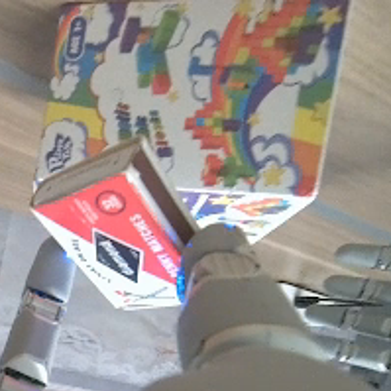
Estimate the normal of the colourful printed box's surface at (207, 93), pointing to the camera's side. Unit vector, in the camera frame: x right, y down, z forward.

(0.20, -0.31, -0.93)

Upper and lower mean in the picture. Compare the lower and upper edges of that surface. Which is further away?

Upper

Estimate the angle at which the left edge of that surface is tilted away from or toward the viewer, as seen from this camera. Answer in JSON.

{"direction": "toward", "degrees": 12}

